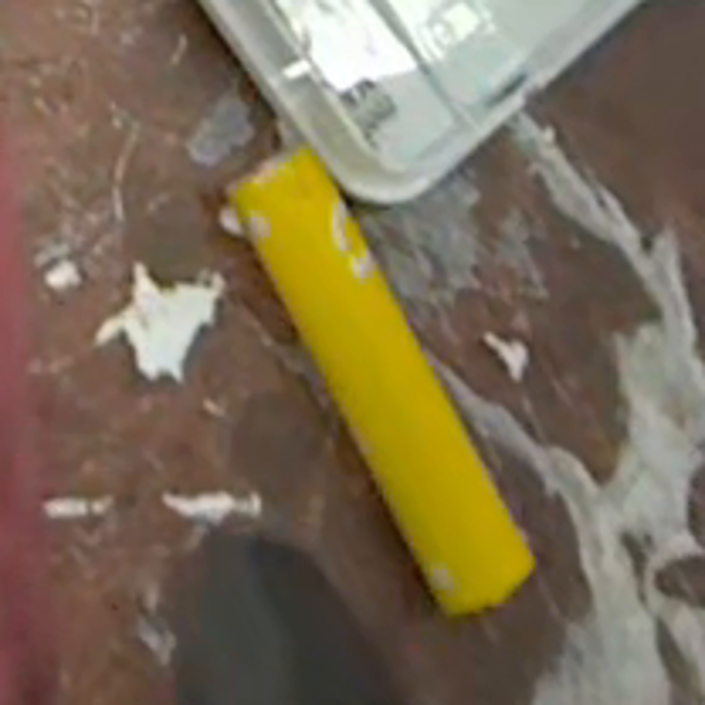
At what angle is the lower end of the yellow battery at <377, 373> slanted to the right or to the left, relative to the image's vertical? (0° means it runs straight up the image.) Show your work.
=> Ends: lower <498, 601>; upper <264, 163>
Result: 28 deg right.
